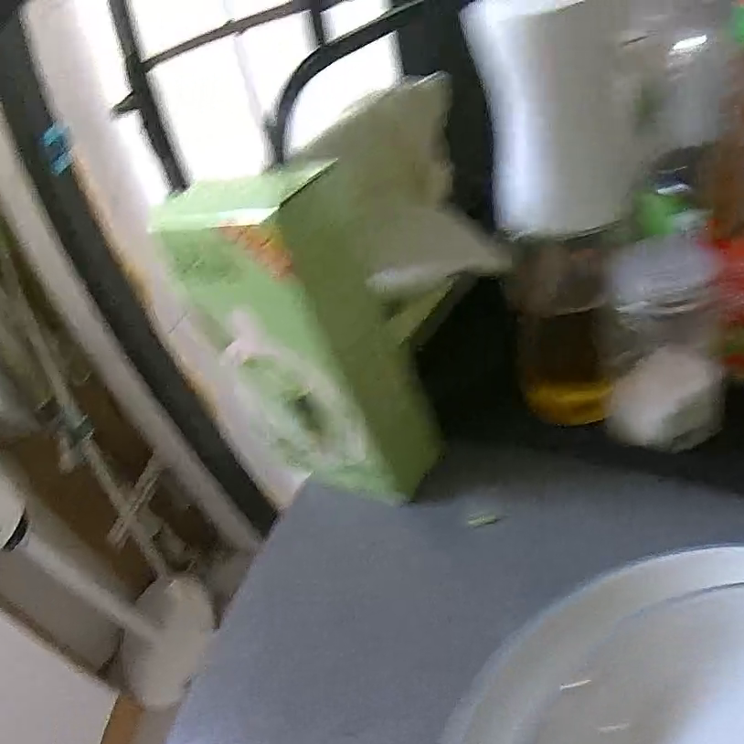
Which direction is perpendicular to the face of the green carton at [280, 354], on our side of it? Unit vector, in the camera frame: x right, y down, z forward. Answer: (-0.56, 0.66, -0.49)
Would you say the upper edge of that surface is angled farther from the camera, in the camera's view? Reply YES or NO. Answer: NO
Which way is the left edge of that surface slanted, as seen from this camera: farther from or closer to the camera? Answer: farther
